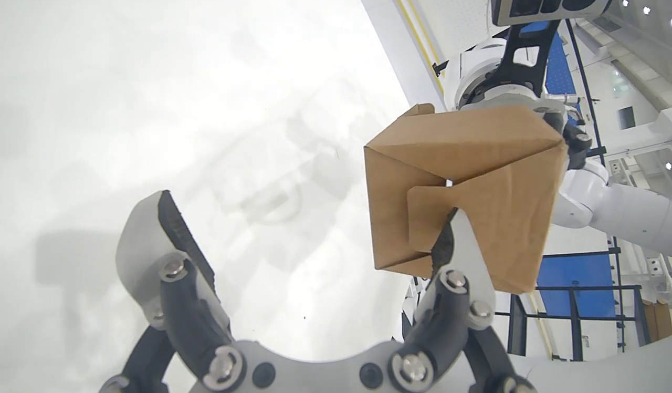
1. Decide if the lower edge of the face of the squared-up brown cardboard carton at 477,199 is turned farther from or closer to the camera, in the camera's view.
Farther.
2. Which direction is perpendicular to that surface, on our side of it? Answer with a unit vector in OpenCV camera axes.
x=-0.41, y=0.44, z=-0.80
